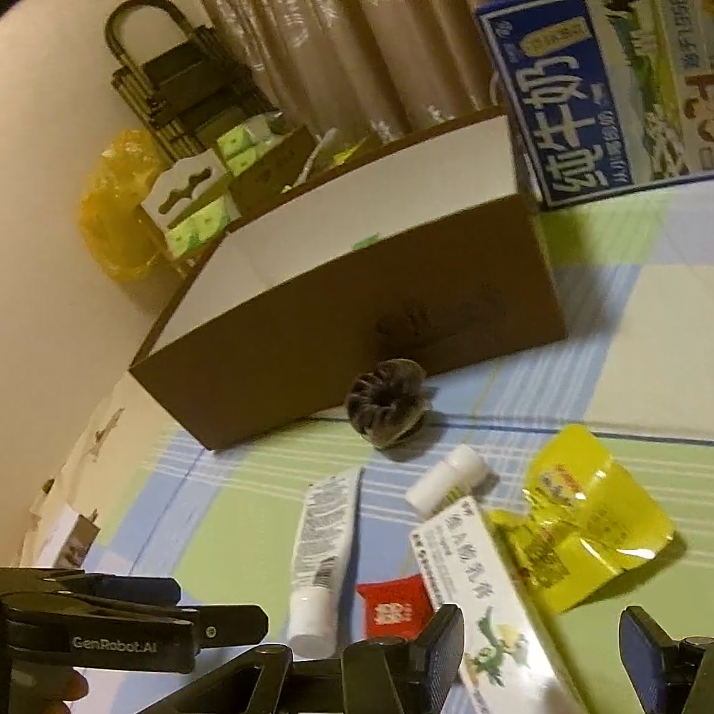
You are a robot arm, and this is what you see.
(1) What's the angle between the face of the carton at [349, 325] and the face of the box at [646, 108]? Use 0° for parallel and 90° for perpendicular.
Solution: 2°.
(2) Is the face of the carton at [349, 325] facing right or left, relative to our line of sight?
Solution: Left.
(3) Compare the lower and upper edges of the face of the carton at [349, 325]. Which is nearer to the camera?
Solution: The upper edge.
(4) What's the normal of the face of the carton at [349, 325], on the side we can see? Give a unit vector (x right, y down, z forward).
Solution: (-0.14, 0.66, -0.74)
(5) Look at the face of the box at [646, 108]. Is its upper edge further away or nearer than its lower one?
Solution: Nearer.
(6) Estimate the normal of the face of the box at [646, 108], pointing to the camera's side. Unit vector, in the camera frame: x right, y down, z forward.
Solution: (-0.17, 0.67, -0.72)
